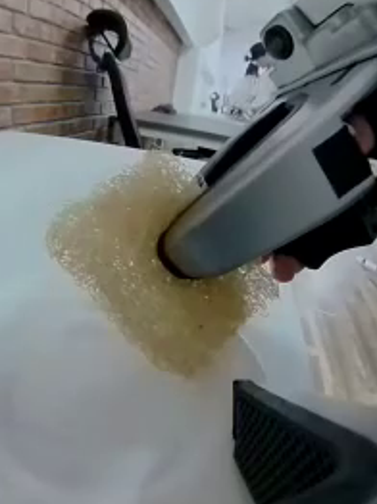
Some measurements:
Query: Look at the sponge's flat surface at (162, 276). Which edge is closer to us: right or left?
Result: left
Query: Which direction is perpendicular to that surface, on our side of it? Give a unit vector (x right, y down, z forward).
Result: x=0.46, y=-0.13, z=-0.88
